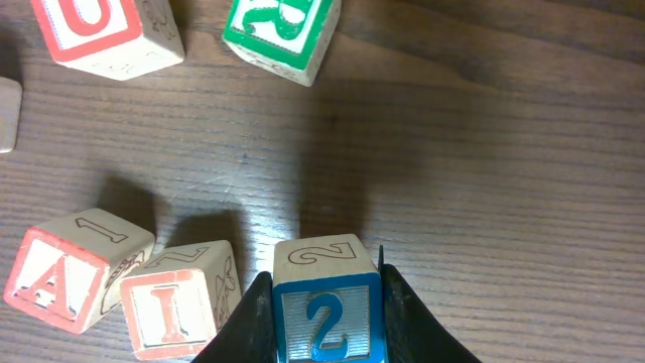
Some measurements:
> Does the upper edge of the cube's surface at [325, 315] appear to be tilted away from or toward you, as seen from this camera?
toward
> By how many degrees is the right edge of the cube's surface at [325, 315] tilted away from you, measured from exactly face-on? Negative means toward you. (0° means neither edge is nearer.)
5
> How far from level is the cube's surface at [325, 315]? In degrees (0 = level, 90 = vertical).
6 deg
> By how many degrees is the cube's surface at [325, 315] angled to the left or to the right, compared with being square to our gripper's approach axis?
right by 5 deg
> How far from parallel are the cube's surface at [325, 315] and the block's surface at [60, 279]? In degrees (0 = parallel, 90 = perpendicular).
6 deg
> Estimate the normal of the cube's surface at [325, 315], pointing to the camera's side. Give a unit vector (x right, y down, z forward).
[0.08, 0.10, -0.99]
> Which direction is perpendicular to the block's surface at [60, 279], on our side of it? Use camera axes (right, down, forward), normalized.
[-0.02, 0.15, -0.99]
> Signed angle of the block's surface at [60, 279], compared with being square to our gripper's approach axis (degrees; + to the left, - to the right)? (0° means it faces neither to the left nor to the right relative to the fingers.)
1
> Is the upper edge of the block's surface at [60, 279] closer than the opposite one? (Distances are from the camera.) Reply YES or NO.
YES
